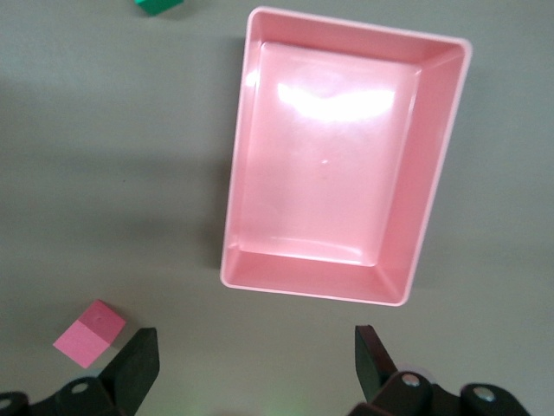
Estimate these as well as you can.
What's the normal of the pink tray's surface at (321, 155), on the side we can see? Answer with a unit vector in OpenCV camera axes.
[0.00, 0.25, -0.97]
